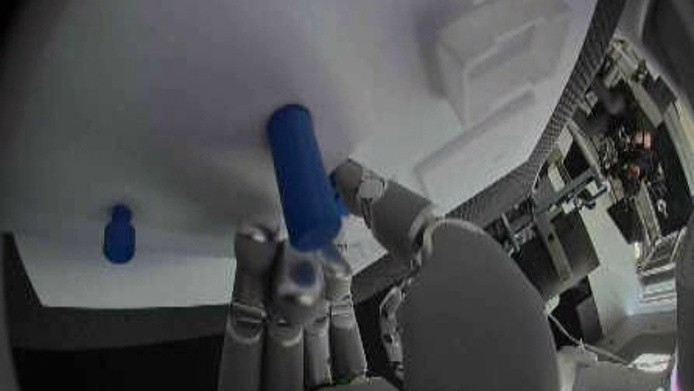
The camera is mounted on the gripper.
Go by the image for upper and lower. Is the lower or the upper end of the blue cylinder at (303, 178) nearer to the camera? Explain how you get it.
Ends: upper (283, 107); lower (323, 246)
Axis, lower to upper (right, down, forward): x=-0.37, y=-0.82, z=0.43
Result: lower

